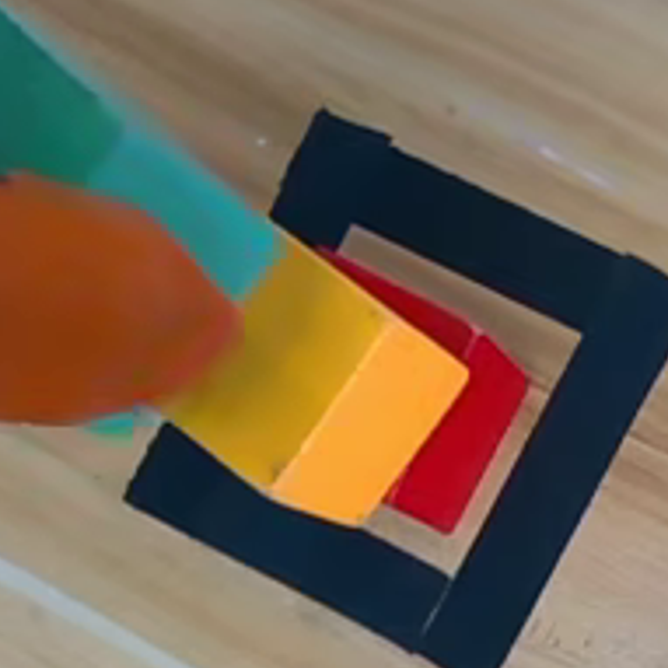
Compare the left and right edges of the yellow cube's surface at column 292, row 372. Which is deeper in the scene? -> the left edge
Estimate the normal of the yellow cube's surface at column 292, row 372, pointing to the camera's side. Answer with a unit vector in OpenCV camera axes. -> [-0.37, -0.25, -0.89]
